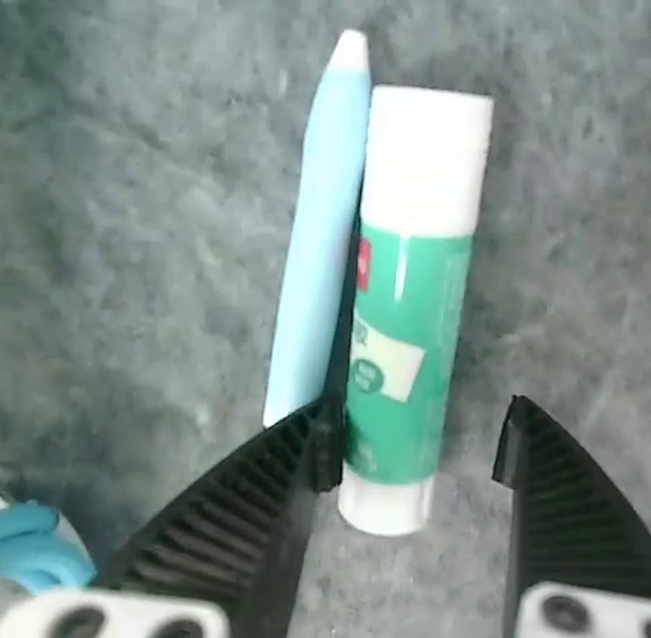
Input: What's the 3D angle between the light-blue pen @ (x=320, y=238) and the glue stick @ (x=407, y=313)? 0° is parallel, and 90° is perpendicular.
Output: 6 deg
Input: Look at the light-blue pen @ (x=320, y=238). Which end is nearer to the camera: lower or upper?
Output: Upper
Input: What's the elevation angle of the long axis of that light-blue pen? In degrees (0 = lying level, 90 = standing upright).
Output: 0 deg
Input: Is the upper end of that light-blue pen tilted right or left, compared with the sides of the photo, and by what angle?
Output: Right by 9 deg
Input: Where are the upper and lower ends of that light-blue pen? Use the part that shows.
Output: (x=354, y=30) and (x=289, y=429)
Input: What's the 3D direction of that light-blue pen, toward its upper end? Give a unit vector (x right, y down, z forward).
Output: (0.16, -0.93, -0.32)
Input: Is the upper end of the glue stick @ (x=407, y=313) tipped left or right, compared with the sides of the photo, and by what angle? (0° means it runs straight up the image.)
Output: Right by 6 deg
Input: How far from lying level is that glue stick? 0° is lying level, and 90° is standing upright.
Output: 2 deg
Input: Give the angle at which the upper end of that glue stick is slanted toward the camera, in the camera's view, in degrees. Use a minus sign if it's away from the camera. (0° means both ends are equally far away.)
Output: 22
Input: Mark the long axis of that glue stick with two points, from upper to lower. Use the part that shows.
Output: (x=432, y=89) and (x=382, y=535)
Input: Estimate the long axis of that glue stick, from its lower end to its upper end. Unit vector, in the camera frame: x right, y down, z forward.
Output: (0.06, -0.94, -0.35)
